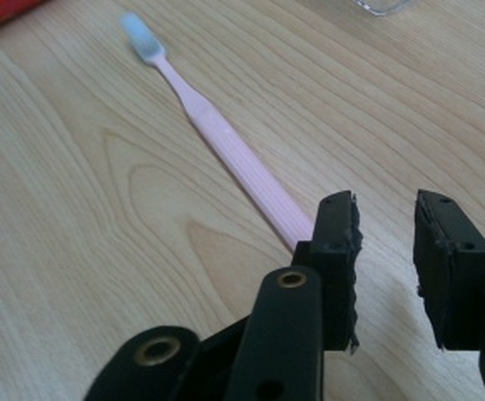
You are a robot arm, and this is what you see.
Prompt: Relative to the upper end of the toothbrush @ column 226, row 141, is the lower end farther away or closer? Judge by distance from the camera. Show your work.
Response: Ends: lower column 307, row 242; upper column 124, row 15
Axis, upper to lower (right, down, forward): x=0.49, y=0.67, z=-0.55
Result: closer

